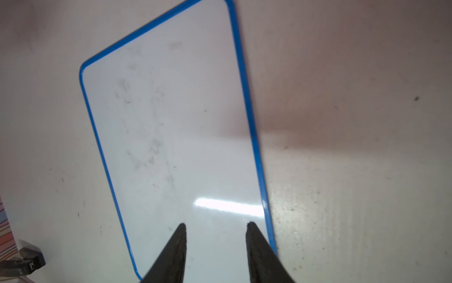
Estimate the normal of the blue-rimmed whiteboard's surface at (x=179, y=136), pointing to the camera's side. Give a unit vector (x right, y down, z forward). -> [-0.30, 0.19, -0.93]
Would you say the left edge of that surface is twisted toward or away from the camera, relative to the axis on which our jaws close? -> Away.
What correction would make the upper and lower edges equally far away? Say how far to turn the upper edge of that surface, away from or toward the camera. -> Turn it 11 degrees away from the camera.
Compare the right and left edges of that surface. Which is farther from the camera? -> Left.
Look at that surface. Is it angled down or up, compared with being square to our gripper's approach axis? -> Up.
